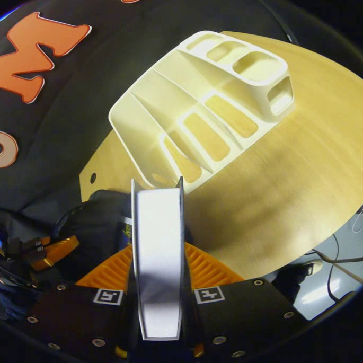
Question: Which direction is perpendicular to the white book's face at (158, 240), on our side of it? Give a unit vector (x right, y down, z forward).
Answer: x=0.04, y=-0.28, z=-0.96

